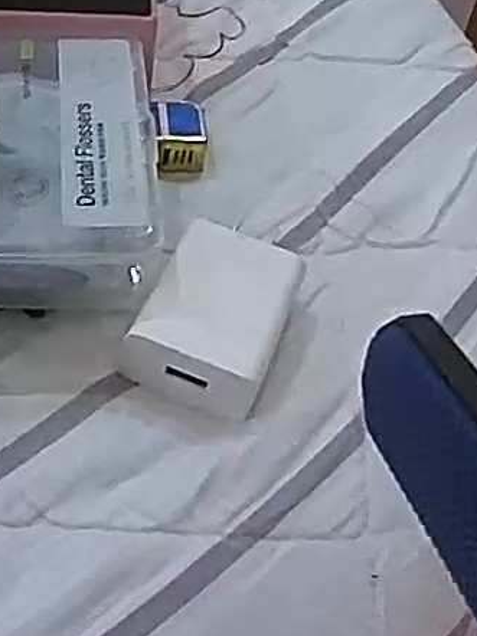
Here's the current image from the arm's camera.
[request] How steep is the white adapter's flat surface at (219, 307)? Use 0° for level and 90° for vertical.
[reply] 1°
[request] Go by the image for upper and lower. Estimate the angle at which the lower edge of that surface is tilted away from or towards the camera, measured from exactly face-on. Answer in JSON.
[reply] {"direction": "towards", "degrees": 35}
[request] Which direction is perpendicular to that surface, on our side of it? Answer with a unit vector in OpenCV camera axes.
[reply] x=0.20, y=-0.56, z=-0.80
